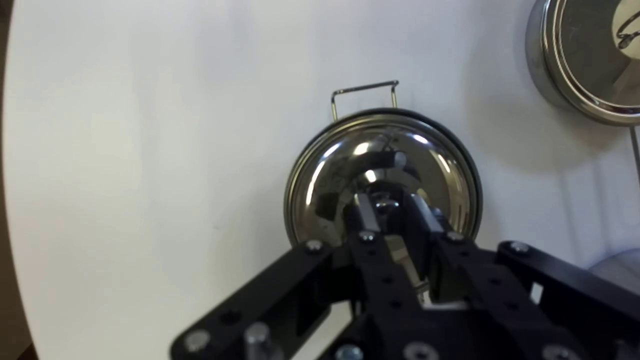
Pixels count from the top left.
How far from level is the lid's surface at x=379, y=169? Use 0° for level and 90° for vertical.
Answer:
2°
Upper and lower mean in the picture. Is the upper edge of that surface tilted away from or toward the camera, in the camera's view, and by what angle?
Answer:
toward by 6°
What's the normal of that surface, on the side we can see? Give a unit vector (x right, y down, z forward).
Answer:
x=-0.03, y=0.13, z=-0.99
